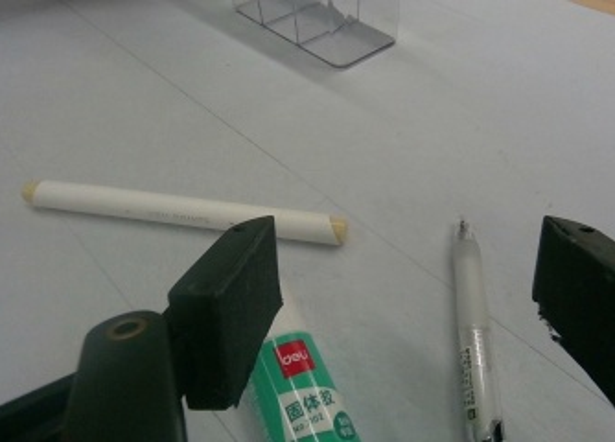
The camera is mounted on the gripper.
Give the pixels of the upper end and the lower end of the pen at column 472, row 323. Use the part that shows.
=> column 462, row 219 and column 485, row 441
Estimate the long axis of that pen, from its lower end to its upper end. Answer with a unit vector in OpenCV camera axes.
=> x=0.17, y=-0.74, z=0.65
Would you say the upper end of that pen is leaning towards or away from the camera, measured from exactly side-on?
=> Away.
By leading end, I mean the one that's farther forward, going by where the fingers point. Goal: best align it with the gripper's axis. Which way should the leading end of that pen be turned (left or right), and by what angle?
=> Turn it left by 5 degrees.
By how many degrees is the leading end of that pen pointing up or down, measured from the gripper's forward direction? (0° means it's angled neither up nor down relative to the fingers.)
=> Up by 31 degrees.
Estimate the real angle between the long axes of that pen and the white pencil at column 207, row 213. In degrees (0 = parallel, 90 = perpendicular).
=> 87 degrees.
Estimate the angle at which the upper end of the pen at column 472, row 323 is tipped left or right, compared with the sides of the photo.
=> Left by 6 degrees.
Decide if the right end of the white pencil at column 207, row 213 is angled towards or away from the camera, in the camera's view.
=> Towards.
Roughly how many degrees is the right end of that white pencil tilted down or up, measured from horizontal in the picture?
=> Down by 6 degrees.
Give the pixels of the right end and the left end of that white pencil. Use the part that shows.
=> column 348, row 229 and column 22, row 192
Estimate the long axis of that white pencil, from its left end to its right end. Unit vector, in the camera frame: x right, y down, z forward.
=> x=0.97, y=0.11, z=-0.22
